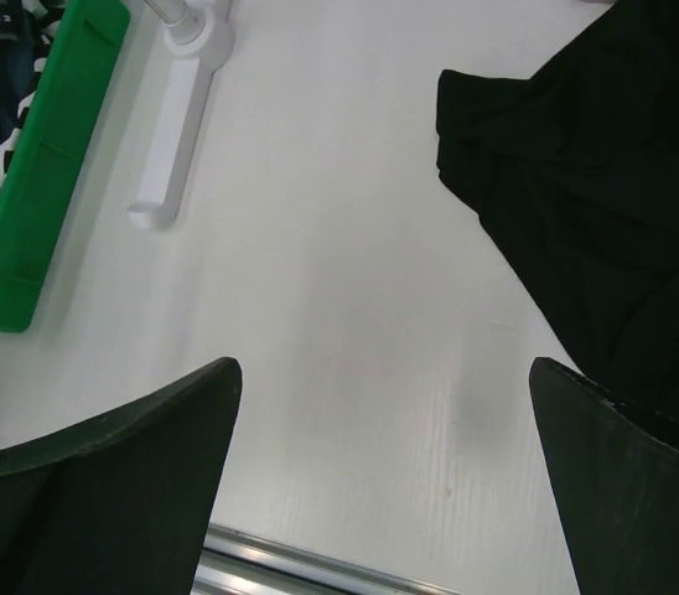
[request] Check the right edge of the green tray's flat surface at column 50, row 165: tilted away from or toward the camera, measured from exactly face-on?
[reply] away from the camera
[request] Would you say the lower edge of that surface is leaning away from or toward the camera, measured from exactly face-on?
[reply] away from the camera
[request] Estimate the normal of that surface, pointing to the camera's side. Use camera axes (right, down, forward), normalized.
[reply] [0.96, 0.20, -0.22]
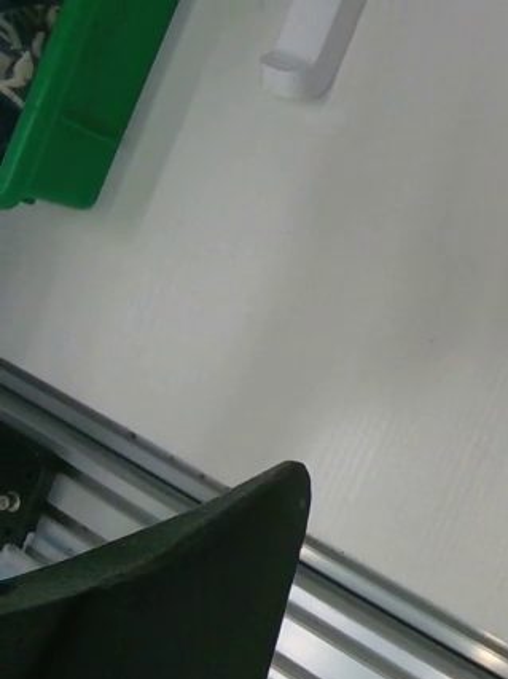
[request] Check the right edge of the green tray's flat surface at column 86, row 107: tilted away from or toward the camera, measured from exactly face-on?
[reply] away from the camera
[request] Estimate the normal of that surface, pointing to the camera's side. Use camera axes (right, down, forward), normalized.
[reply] [0.81, 0.42, -0.40]
